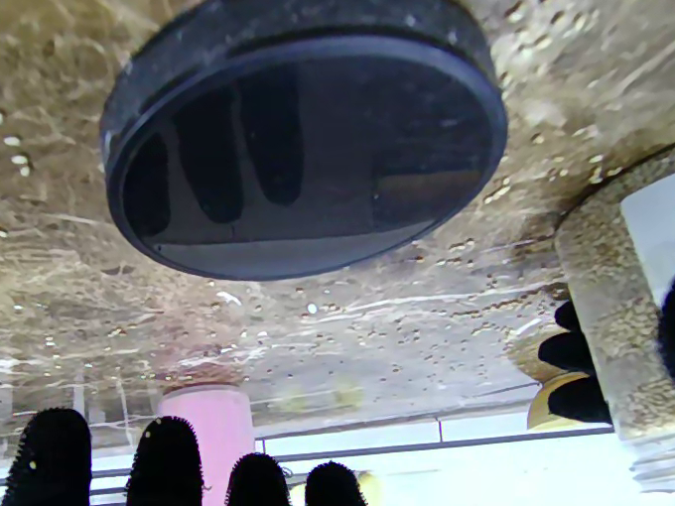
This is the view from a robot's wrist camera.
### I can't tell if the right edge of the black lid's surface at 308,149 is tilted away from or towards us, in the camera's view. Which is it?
away from us

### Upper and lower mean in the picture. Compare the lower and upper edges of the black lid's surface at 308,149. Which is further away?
the lower edge

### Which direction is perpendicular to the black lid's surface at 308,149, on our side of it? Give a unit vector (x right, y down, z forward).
[0.19, 0.87, -0.45]

